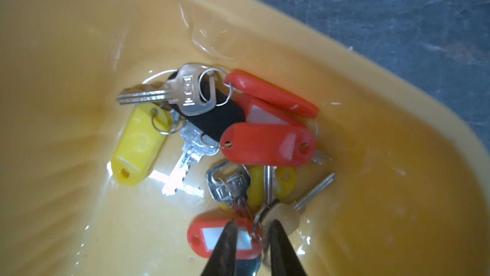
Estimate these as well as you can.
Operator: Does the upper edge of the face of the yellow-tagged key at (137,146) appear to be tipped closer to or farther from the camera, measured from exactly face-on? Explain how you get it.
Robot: Normal (right, down, forward): [0.02, 0.30, -0.95]
Result: closer
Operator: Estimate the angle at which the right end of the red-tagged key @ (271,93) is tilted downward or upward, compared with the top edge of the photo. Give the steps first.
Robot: Ends: right (317,114); left (226,73)
Result: 24 deg down
